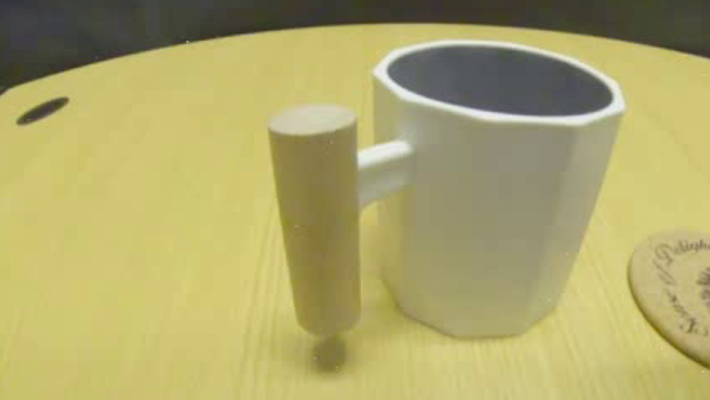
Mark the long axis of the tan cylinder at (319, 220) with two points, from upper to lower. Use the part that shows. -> (311, 106) and (329, 335)
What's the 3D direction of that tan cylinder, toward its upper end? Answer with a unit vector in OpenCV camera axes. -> x=-0.02, y=-0.85, z=-0.53
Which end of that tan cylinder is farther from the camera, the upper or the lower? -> The lower end.
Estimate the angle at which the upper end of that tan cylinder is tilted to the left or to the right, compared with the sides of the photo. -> To the left by 5°.
